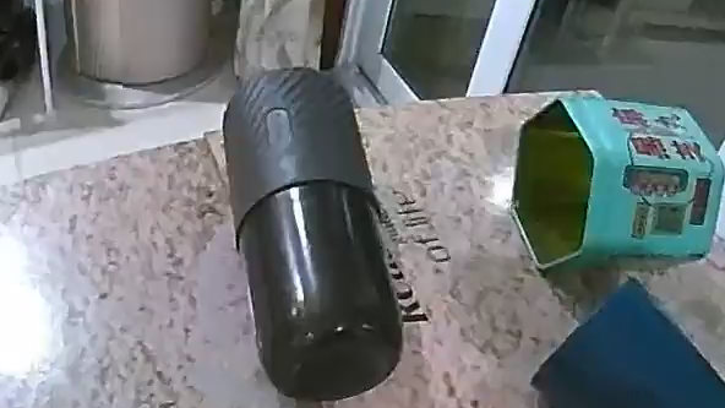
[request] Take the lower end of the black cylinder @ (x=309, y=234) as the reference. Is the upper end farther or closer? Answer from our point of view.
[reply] farther
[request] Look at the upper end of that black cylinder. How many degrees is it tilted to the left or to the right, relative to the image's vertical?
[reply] to the left by 7 degrees
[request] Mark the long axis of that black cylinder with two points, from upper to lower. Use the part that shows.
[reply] (x=290, y=68) and (x=331, y=400)
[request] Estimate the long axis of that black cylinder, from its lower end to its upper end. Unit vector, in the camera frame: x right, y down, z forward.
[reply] x=-0.14, y=-0.80, z=0.59
